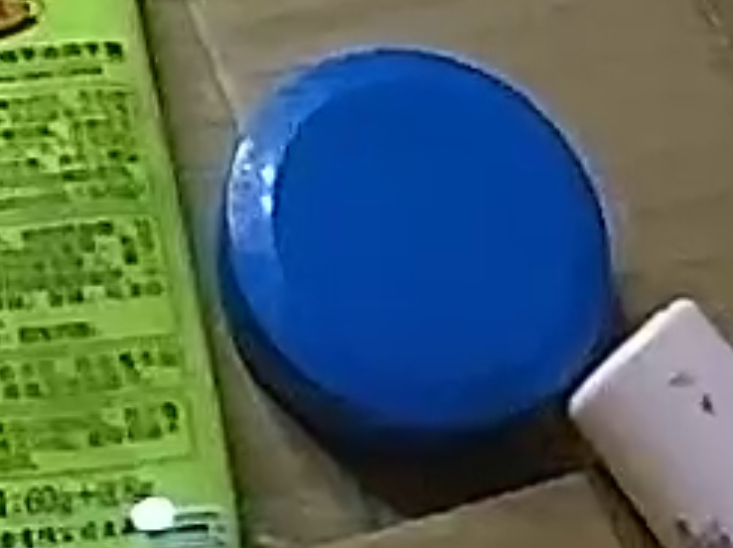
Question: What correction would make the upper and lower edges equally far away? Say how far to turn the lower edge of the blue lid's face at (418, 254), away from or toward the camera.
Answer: Turn it away from the camera by 25°

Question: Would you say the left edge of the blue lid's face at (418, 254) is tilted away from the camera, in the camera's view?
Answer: No

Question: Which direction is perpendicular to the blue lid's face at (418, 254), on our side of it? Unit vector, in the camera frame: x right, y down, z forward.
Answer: x=0.19, y=-0.40, z=-0.89

